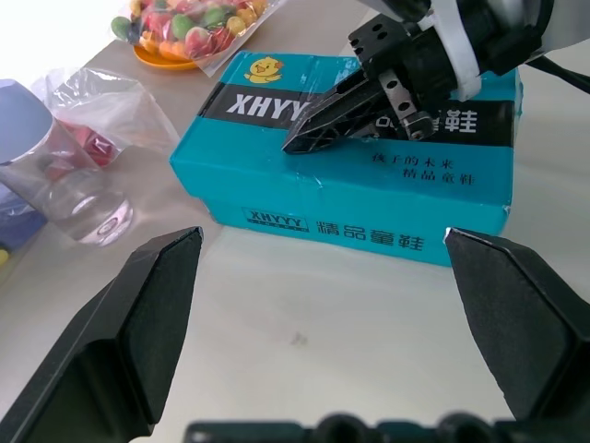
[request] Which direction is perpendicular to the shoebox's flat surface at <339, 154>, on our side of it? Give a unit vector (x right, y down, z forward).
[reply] (-0.19, -0.55, -0.82)
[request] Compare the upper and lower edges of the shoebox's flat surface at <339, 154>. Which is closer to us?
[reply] The lower edge.
